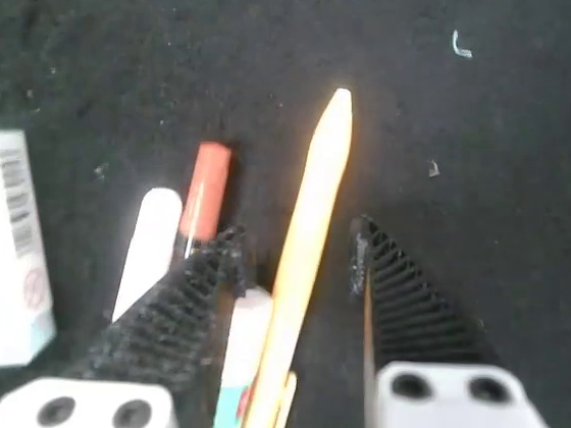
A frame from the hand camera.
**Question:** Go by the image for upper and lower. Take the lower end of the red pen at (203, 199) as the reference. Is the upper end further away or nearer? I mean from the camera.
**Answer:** Nearer.

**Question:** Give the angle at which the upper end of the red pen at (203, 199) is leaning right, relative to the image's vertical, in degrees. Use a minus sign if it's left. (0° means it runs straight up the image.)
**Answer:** 14

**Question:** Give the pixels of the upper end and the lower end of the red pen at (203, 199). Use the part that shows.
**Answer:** (218, 143) and (188, 258)

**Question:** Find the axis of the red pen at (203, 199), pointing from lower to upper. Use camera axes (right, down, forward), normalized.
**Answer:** (0.26, -0.95, -0.16)

